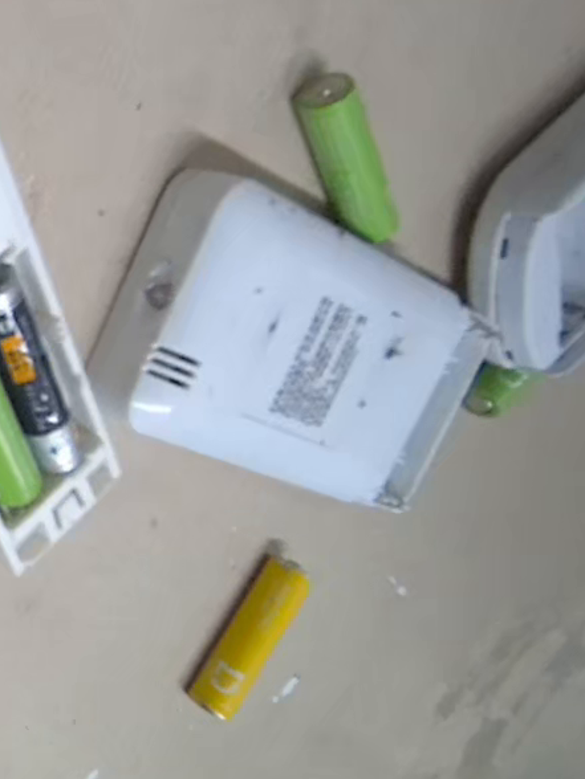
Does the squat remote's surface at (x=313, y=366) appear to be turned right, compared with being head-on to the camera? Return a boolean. true
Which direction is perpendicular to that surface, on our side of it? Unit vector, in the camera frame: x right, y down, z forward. (0.82, 0.32, -0.48)
